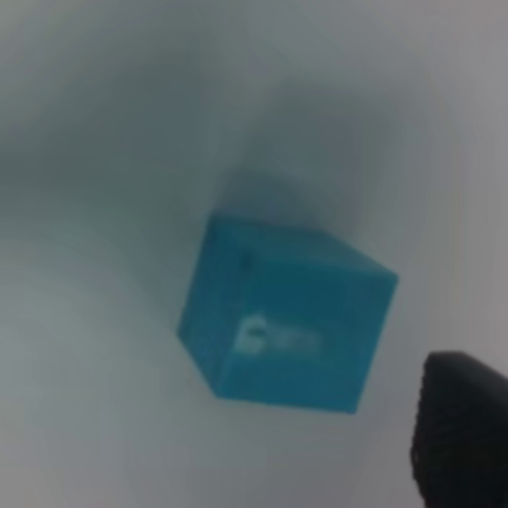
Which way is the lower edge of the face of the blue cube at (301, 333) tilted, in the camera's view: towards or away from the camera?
Away
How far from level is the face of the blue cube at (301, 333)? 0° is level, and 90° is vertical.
3 degrees
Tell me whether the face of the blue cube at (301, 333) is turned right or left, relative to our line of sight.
Right
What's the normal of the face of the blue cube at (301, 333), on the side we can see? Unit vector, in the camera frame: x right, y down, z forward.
x=0.30, y=0.27, z=-0.91
